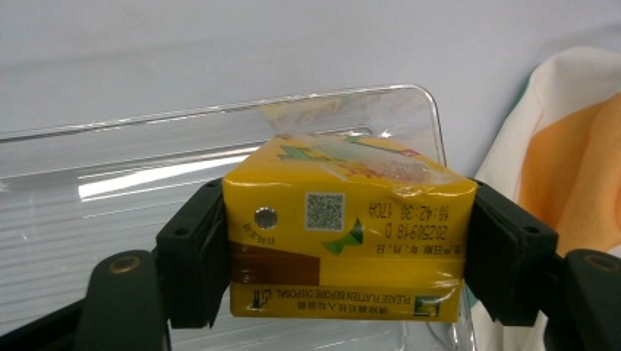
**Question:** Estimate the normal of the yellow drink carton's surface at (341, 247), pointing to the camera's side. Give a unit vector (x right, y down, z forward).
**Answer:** [-0.06, 0.26, -0.96]

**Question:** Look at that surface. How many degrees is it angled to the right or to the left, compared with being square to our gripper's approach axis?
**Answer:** 3 degrees left.

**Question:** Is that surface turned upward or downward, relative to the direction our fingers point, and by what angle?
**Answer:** 2 degrees up.

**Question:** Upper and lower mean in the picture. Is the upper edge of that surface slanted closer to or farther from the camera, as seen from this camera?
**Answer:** Closer.

